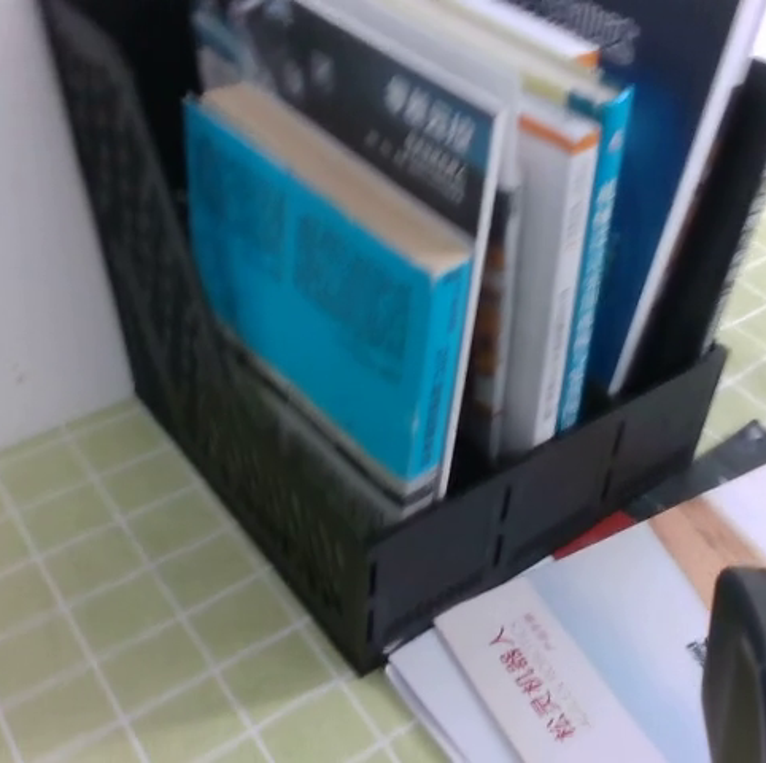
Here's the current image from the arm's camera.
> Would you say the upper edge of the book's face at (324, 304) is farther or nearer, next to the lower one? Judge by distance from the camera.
Nearer.
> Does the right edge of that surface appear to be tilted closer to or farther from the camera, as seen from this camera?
Closer to the camera.
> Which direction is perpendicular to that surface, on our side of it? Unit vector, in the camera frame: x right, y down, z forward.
(-0.77, 0.35, -0.53)
